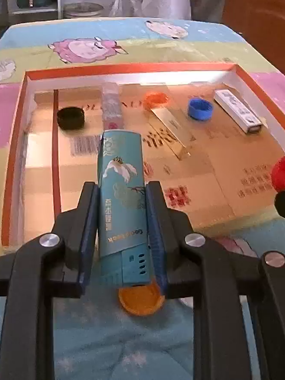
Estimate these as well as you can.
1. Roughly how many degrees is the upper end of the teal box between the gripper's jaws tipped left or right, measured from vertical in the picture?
1° left
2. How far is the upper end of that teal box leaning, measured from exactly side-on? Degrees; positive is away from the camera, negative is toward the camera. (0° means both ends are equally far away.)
23
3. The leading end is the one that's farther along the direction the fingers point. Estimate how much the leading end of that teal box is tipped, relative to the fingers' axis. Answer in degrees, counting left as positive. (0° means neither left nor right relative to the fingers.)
1
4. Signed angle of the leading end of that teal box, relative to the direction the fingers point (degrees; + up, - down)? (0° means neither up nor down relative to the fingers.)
34
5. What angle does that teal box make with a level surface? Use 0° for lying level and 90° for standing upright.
10°
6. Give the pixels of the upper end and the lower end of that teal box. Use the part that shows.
(120, 129) and (123, 286)
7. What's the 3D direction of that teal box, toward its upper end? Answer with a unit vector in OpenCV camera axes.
(-0.06, -0.90, 0.43)
